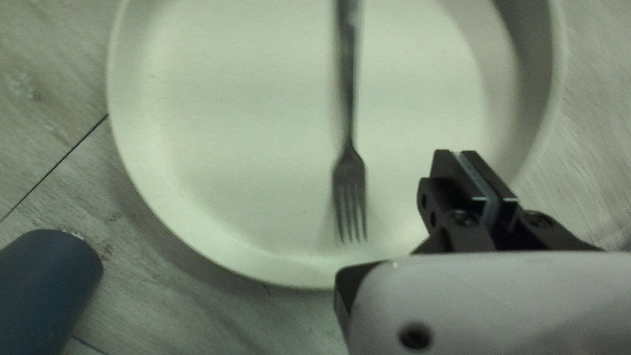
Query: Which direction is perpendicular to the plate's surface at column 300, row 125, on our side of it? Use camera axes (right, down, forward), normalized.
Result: (0.06, 0.51, -0.86)
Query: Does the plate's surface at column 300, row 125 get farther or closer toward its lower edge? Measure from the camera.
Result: Farther
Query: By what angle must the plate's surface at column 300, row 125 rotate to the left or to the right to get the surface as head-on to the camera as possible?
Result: Turn it 1° to the left
